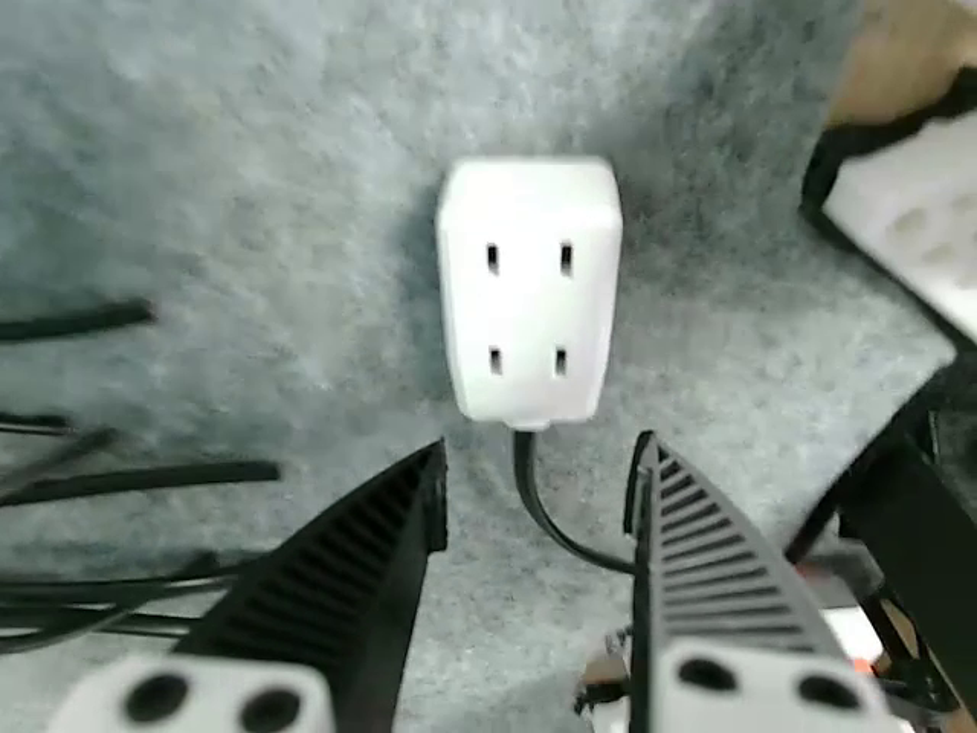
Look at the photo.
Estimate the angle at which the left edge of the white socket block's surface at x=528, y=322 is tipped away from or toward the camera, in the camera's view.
5 degrees toward

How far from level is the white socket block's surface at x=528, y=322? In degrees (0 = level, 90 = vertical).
3 degrees

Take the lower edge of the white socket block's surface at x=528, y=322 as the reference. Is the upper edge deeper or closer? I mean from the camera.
Closer

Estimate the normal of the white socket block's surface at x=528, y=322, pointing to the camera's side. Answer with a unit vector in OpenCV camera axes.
(0.03, 0.66, -0.75)

